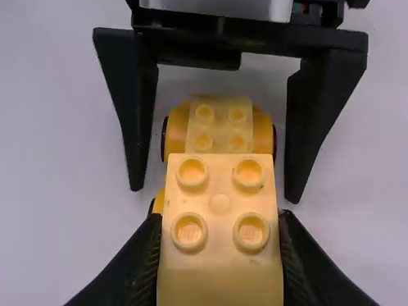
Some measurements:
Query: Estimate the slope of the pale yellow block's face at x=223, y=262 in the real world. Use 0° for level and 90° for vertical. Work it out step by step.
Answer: Normal (right, down, forward): (-0.03, -0.39, -0.92)
Up: (0.01, -0.47, -0.88)
Result: 5°.
